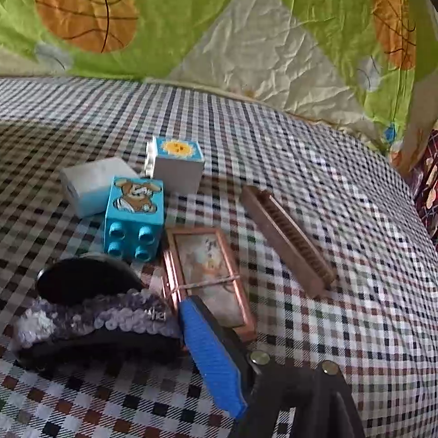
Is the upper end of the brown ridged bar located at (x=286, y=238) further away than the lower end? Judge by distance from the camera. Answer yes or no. yes
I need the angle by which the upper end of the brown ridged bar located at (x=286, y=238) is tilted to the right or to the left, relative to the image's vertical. to the left by 35 degrees
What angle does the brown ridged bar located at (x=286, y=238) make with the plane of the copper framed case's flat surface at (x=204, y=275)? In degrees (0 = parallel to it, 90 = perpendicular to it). 0 degrees
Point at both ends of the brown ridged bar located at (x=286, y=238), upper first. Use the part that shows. (x=244, y=185) and (x=322, y=295)
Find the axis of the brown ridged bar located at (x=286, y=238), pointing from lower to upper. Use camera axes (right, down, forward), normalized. [-0.50, -0.69, 0.53]
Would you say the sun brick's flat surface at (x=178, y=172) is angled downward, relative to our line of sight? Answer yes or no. yes
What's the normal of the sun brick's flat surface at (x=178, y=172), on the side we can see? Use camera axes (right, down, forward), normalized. [0.20, 0.66, -0.73]
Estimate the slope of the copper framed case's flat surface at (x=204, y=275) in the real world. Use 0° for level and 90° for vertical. 1 degree
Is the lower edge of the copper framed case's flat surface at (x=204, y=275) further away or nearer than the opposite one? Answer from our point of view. nearer
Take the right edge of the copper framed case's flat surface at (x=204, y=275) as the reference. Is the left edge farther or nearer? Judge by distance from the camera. nearer
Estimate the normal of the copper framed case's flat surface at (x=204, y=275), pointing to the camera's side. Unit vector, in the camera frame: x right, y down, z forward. [0.30, -0.71, -0.64]
